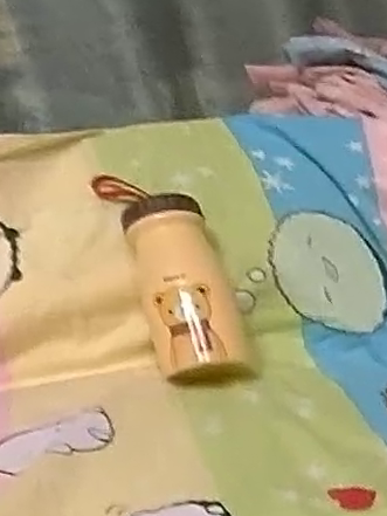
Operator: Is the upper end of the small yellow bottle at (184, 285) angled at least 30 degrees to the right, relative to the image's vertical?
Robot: No.
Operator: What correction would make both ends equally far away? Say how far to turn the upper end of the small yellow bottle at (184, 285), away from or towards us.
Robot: Turn it towards us by 24 degrees.
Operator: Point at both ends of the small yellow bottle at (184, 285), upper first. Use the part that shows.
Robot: (153, 193) and (210, 379)
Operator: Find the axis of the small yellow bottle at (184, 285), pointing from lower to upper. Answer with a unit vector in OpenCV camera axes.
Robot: x=-0.22, y=-0.87, z=0.43
